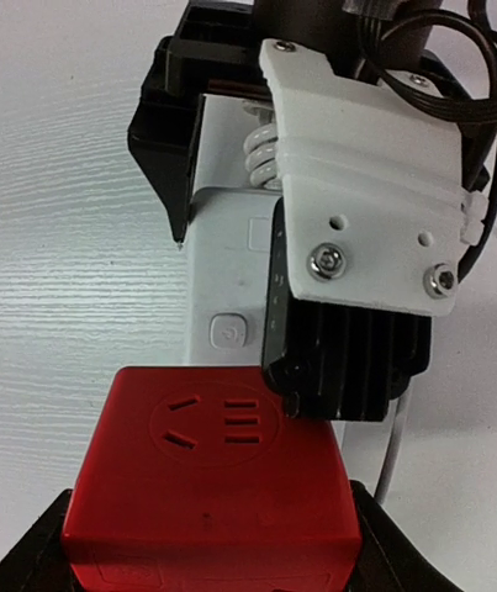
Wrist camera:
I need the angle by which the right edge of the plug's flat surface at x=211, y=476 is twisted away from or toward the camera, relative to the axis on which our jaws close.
1° away from the camera

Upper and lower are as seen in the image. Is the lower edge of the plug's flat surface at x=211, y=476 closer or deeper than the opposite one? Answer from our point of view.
Closer

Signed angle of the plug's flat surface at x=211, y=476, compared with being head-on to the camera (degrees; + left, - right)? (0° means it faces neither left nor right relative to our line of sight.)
0

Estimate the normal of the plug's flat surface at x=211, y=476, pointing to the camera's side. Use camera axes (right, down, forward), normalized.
(0.04, -0.91, -0.42)

